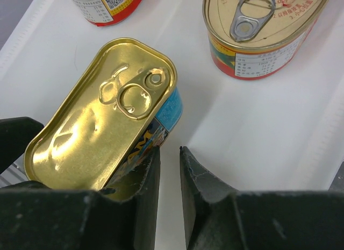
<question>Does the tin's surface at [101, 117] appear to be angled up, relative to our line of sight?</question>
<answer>Yes.</answer>
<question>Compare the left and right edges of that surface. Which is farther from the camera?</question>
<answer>Left.</answer>
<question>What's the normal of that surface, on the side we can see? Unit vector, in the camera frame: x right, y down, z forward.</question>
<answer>[-0.22, -0.24, -0.95]</answer>
